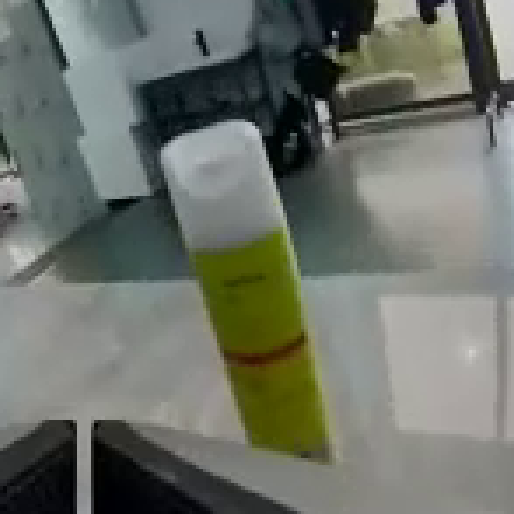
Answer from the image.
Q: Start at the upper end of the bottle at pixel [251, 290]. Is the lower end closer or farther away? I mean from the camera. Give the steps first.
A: Ends: lower [292, 467]; upper [206, 125]
Axis, upper to lower (right, down, forward): [0.22, 0.88, 0.42]
Result: farther away
